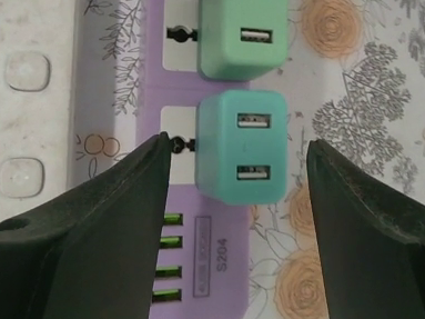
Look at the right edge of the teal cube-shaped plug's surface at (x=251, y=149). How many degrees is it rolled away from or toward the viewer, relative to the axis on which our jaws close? away from the viewer by 18°
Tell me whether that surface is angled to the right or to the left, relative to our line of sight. to the right
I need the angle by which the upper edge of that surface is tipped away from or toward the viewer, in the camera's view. toward the viewer by 1°
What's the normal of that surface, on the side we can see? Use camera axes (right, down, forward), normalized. x=0.25, y=0.04, z=-0.97
